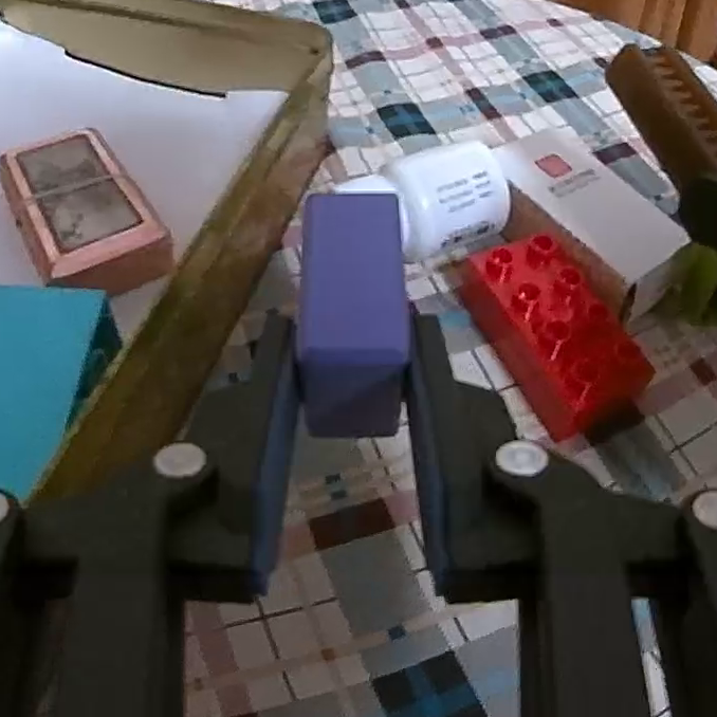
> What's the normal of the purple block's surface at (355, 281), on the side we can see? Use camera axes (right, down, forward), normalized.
[0.08, -0.46, -0.88]
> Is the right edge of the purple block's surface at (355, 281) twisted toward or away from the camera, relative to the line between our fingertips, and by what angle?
3 degrees away.
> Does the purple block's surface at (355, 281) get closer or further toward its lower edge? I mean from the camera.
Closer.
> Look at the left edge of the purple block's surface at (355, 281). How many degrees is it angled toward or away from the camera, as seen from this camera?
5 degrees toward.
